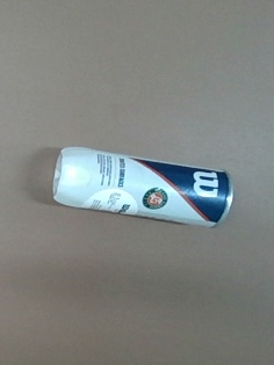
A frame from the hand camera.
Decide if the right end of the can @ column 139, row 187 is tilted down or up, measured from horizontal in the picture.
down
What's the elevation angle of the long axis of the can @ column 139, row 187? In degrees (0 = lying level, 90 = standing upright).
2 deg
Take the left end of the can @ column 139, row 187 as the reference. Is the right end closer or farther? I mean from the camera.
farther
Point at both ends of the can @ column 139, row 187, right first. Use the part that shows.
column 231, row 203 and column 54, row 172
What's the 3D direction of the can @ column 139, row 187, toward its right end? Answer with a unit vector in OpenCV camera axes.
[0.94, 0.18, 0.27]
